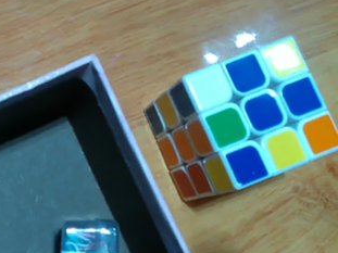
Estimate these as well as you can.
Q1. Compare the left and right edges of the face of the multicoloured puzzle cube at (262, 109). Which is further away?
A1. Right.

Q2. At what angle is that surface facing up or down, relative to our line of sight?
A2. Up by 17 degrees.

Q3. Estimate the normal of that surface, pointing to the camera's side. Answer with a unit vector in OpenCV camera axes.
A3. x=0.35, y=-0.22, z=-0.91

